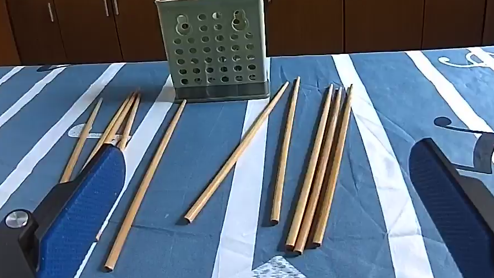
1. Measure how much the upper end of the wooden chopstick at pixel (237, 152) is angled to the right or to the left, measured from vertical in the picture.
36° right.
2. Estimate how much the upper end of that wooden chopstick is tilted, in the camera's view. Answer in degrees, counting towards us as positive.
-48
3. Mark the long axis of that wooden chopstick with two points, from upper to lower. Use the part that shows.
(287, 81) and (186, 222)
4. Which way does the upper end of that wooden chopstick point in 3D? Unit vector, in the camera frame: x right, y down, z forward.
x=0.40, y=-0.56, z=0.73
